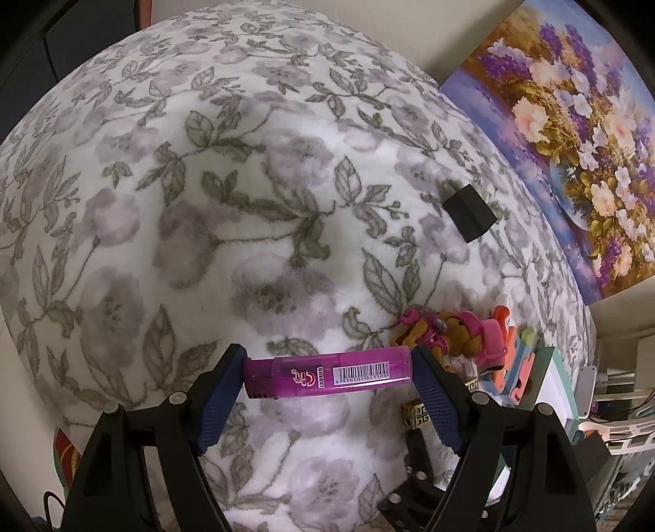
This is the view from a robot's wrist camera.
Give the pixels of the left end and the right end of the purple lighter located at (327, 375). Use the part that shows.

(243, 379) and (411, 363)

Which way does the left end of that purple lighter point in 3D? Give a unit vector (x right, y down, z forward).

(-0.99, 0.08, -0.07)

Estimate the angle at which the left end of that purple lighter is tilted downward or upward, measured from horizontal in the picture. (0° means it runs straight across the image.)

6 deg downward.

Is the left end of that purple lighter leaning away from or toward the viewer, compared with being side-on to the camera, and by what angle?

2 deg toward the viewer.

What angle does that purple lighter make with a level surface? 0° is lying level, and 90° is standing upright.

14 deg.

